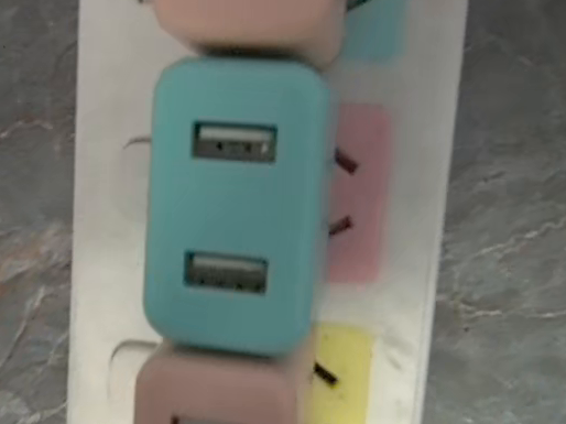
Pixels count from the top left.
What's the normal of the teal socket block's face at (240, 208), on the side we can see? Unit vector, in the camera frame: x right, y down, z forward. [-0.04, 0.07, -1.00]
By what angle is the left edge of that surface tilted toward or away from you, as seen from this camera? 5° away from me
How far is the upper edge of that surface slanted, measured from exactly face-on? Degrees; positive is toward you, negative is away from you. 4
